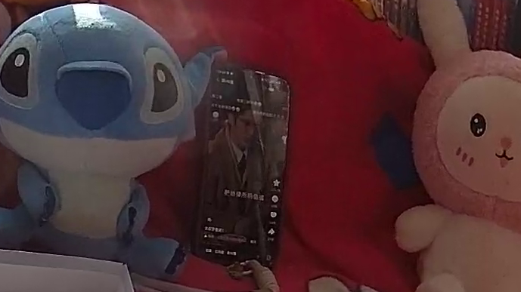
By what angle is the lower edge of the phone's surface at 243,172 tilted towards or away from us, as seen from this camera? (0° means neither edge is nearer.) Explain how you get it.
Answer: Normal (right, down, forward): (0.37, -0.06, -0.93)
Result: 1 degree towards us
